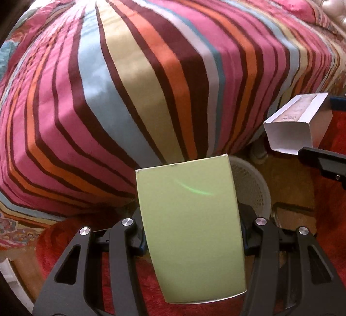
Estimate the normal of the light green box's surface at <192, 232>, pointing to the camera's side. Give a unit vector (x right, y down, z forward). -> [-0.14, -0.21, -0.97]
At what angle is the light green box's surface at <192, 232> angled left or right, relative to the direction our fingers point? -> 1° left
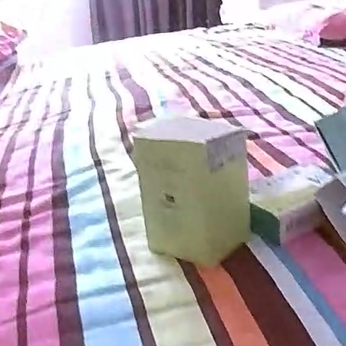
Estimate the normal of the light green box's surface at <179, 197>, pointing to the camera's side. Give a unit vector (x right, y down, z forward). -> [-0.58, 0.35, -0.73]
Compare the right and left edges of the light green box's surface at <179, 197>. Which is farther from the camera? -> left
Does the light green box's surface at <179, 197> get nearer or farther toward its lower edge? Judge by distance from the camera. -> farther
